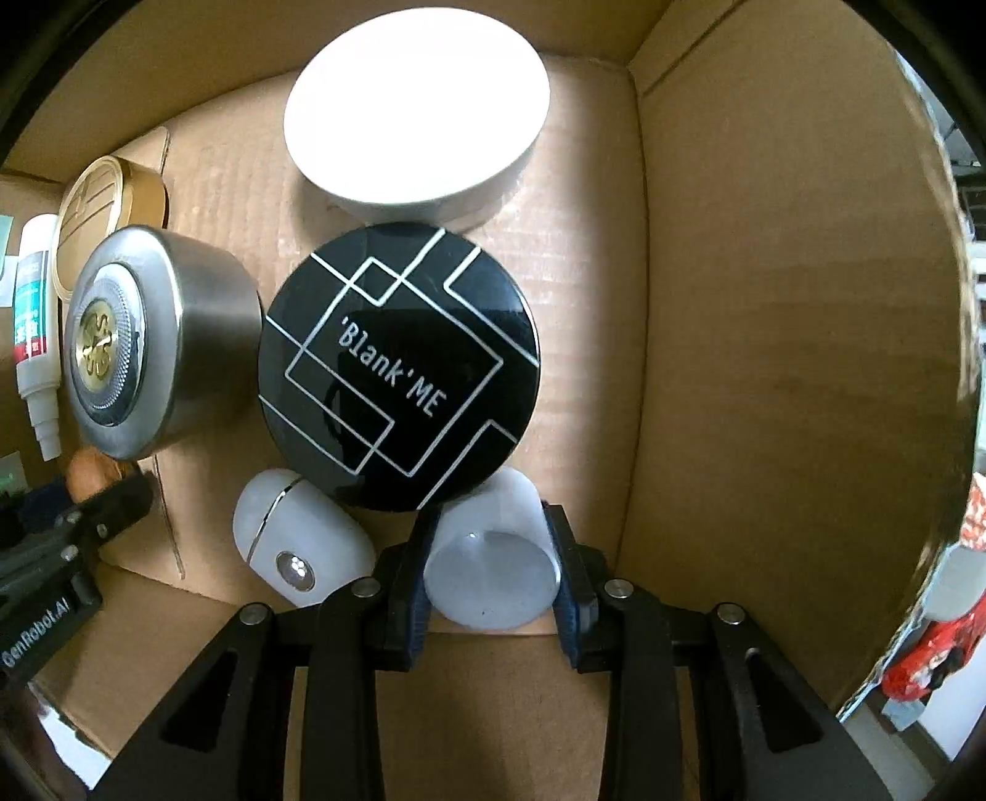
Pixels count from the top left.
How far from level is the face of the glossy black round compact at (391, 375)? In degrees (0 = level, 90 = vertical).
1°
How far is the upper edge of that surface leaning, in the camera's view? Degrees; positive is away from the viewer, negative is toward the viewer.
-6
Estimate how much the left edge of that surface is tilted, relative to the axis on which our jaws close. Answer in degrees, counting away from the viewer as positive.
-3
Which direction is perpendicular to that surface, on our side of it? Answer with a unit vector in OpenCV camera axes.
(0.05, 0.16, -0.99)
